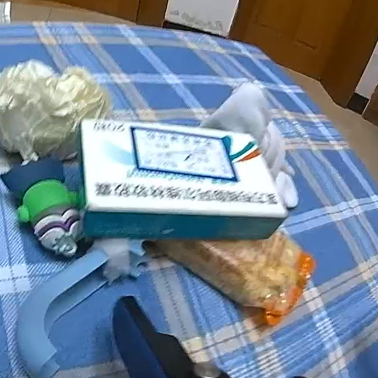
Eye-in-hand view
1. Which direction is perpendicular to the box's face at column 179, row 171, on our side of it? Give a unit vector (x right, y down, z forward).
[0.34, -0.62, -0.71]
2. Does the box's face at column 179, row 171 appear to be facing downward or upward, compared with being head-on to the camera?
Upward
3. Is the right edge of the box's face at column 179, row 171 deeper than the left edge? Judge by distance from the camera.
Yes
